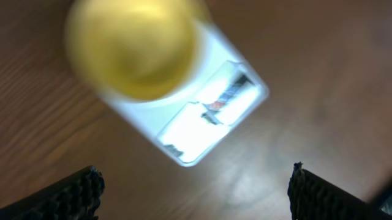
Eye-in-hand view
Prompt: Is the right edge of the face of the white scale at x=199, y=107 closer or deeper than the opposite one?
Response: Deeper

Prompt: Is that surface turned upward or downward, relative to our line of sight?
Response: Down

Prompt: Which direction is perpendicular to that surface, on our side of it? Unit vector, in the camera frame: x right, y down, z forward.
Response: [0.13, 0.16, -0.98]

